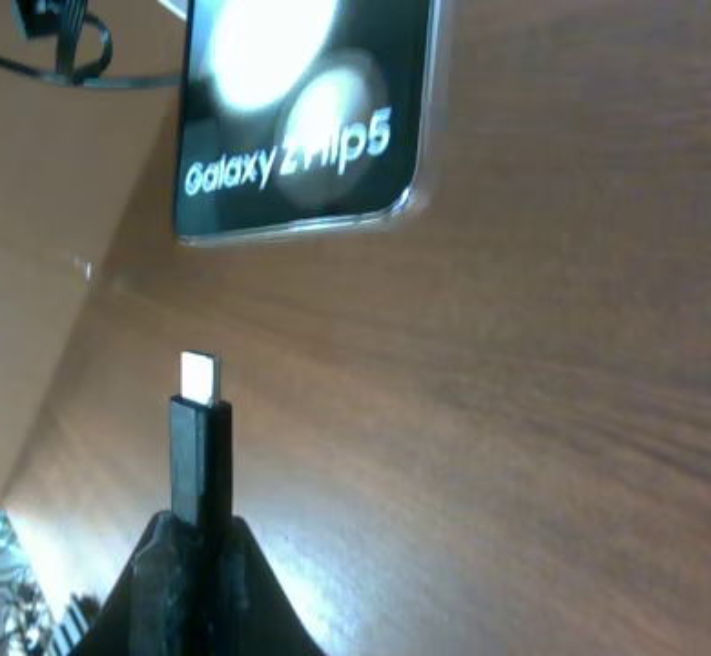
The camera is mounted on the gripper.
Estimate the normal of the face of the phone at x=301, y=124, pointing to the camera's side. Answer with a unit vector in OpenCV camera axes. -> x=-0.56, y=-0.08, z=-0.82
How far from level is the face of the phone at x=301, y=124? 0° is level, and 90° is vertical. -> 17°
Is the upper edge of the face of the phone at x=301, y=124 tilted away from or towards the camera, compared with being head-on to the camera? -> Away from the camera
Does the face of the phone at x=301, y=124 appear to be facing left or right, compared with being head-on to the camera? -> Left
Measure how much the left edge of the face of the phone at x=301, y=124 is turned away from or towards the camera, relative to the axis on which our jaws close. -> 48° away from the camera
